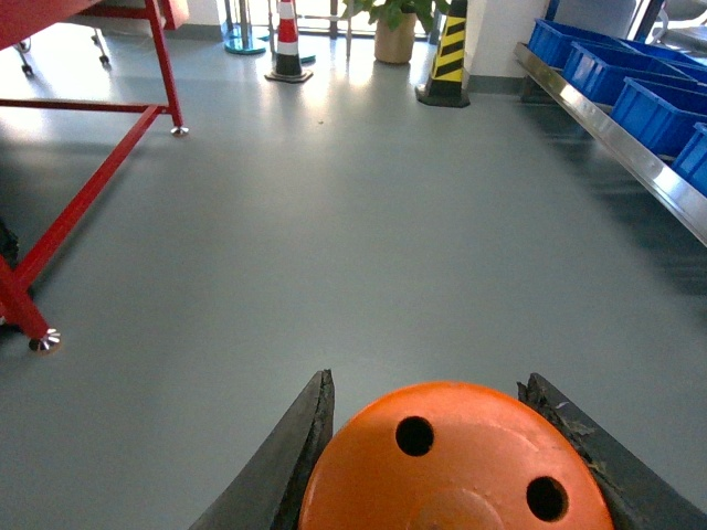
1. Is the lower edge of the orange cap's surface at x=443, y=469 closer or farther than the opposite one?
Closer.
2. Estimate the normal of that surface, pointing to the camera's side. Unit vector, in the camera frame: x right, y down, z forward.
[-0.09, -0.59, -0.80]
